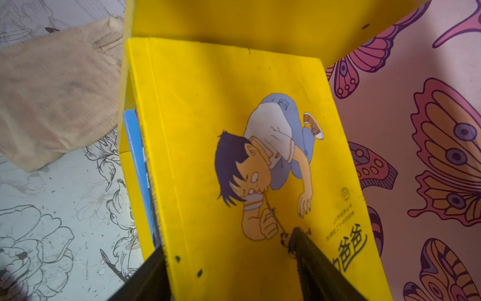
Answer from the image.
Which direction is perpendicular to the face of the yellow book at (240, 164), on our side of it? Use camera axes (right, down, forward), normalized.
[0.48, -0.17, -0.86]
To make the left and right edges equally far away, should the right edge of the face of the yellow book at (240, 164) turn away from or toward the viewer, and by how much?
turn it 29° toward the viewer
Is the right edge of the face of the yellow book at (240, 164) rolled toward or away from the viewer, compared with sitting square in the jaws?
away
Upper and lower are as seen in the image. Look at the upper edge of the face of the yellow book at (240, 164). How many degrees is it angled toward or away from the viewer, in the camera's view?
7° away
